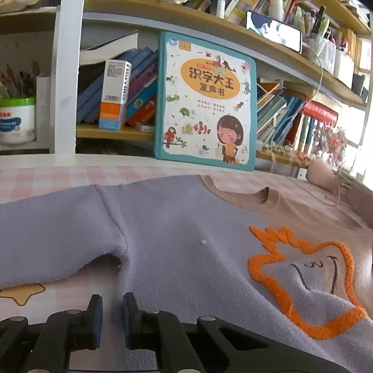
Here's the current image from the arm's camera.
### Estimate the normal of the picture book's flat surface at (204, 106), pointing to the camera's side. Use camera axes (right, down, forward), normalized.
[0.41, 0.10, -0.91]

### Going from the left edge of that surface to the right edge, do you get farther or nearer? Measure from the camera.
farther

